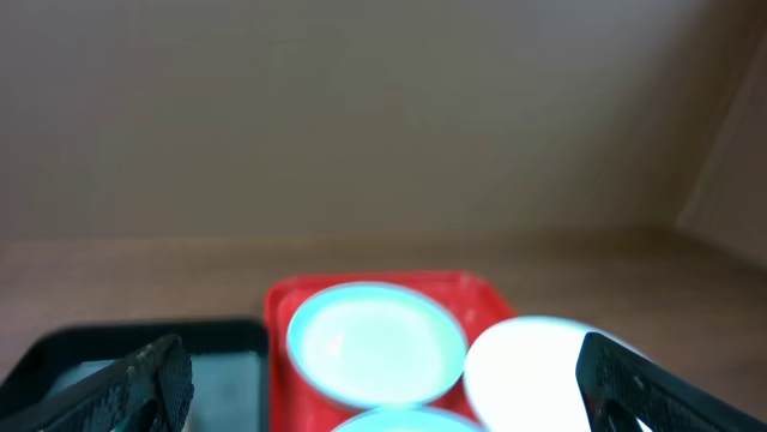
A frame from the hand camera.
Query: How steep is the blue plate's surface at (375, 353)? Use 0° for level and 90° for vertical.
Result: 1 degree
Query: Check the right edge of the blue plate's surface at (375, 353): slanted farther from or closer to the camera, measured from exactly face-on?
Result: Farther from the camera
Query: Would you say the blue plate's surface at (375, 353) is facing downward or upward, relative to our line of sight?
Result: Upward
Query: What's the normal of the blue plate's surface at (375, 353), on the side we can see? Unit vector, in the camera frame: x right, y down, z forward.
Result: [0.13, -0.91, -0.39]
